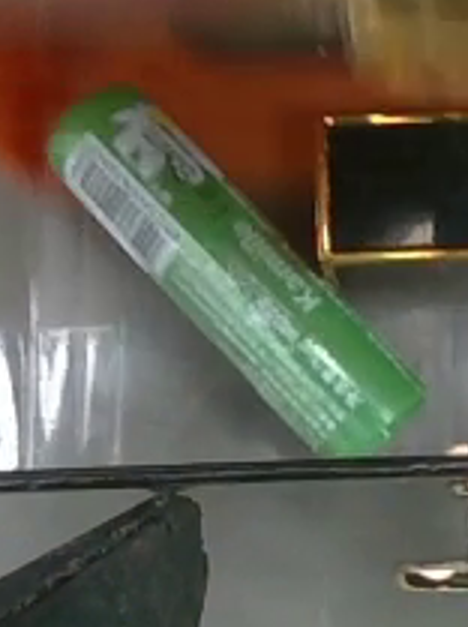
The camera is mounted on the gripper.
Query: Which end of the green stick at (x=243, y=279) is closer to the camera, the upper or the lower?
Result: The lower end.
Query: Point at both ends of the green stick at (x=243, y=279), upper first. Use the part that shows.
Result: (x=80, y=100) and (x=394, y=445)
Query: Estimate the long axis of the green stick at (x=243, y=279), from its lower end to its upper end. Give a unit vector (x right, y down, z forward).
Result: x=-0.64, y=-0.73, z=0.25
